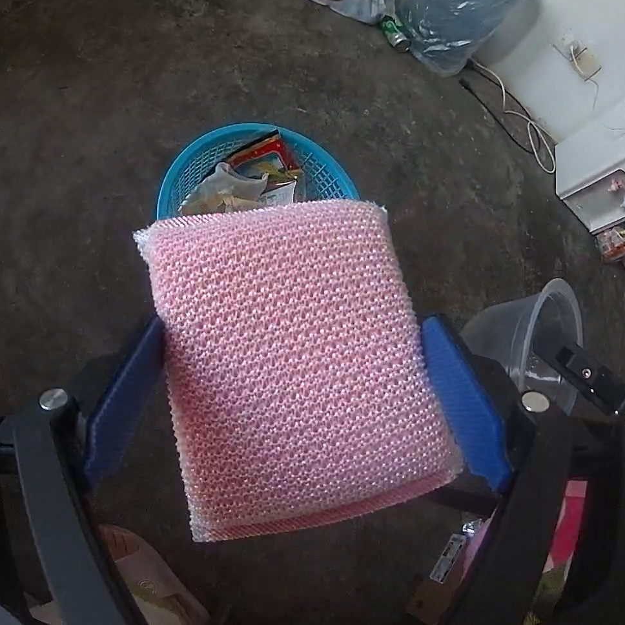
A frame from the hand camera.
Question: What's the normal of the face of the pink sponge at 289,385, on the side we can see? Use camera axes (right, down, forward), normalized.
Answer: x=0.10, y=-0.23, z=-0.97

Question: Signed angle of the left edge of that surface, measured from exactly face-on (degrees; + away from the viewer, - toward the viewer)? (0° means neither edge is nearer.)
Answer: -3

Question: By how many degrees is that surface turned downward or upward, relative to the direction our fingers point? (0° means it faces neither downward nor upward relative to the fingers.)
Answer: Upward by 42 deg.

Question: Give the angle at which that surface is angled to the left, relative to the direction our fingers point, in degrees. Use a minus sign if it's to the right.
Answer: -2

